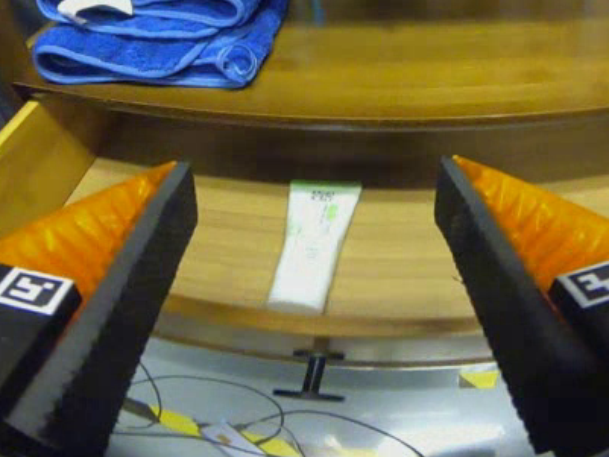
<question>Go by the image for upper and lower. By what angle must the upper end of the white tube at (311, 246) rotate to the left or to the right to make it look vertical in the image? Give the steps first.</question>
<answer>Ends: upper (327, 179); lower (293, 312)
Result: Turn it to the left by 14 degrees.</answer>
